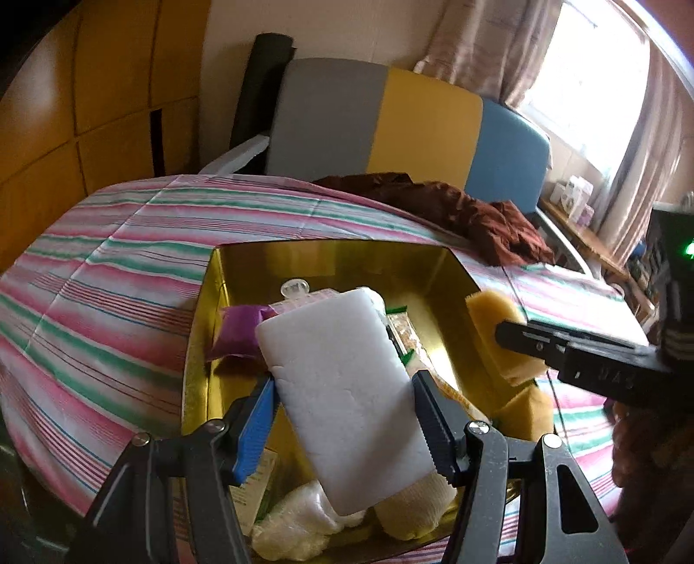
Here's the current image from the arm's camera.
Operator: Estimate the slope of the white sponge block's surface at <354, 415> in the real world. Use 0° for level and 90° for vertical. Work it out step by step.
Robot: Normal (right, down, forward): [0.14, -0.46, -0.88]
Up: [0.17, -0.73, -0.66]
Result: 20°
